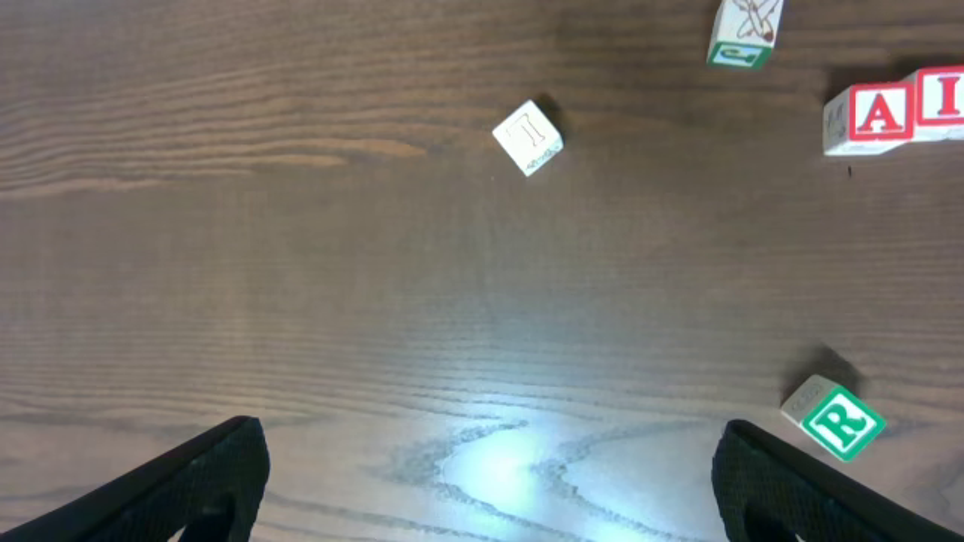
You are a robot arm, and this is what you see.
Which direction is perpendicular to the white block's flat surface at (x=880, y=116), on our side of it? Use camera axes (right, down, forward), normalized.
x=-0.15, y=0.02, z=-0.99
